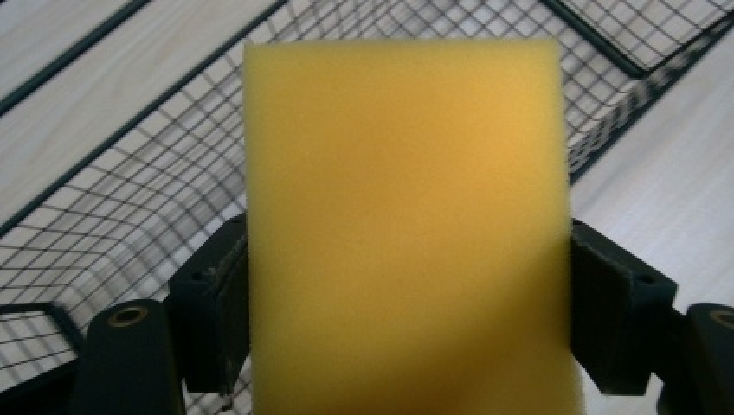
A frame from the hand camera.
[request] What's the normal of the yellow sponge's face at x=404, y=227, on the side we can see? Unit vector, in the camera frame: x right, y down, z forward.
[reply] [0.04, 0.00, -1.00]
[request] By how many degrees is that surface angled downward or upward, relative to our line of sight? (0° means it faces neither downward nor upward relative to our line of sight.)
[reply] 3 deg down
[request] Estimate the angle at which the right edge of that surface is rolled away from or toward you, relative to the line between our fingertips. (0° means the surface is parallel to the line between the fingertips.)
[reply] 2 deg away
